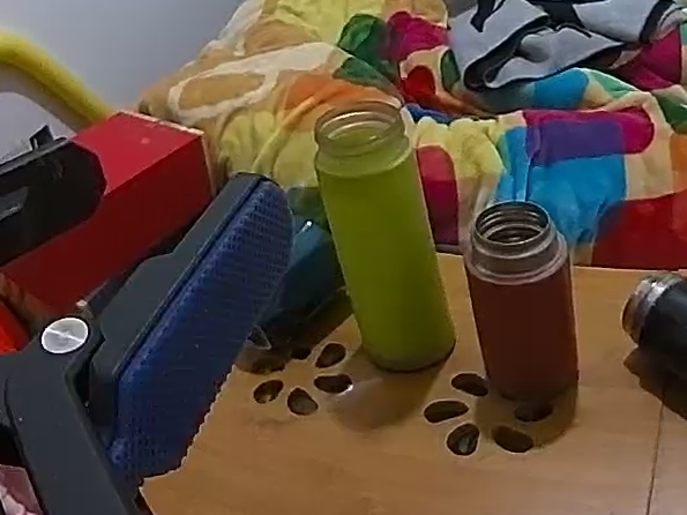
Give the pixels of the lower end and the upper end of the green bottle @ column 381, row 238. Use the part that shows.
column 415, row 370 and column 353, row 105

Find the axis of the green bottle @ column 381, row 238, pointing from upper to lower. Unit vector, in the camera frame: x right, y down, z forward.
x=0.20, y=0.81, z=0.55

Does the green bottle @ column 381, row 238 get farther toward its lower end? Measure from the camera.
yep

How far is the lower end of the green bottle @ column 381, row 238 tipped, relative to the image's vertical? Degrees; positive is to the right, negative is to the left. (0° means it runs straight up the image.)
13

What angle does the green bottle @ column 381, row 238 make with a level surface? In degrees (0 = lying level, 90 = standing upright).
86 degrees

